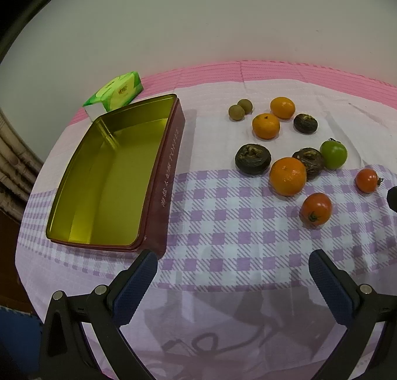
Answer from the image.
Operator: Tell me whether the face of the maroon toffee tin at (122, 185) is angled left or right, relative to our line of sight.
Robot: left
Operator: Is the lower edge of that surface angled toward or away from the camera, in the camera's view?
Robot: toward the camera
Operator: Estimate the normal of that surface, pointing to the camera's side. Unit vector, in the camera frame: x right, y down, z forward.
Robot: (-0.21, -0.50, -0.84)
